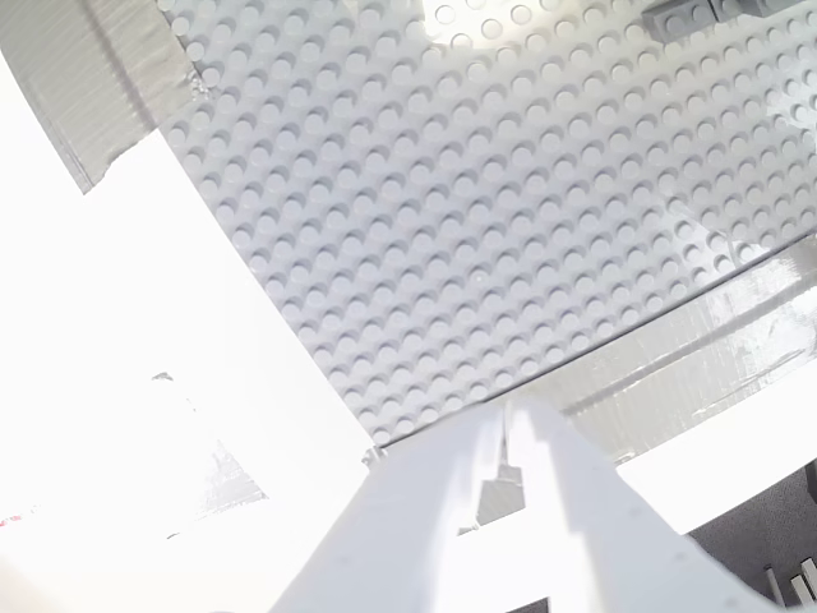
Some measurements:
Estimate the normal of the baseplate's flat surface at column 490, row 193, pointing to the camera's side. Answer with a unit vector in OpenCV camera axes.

[0.02, 0.46, -0.89]

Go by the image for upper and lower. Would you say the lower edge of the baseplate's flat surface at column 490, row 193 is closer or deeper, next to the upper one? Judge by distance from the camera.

Deeper.

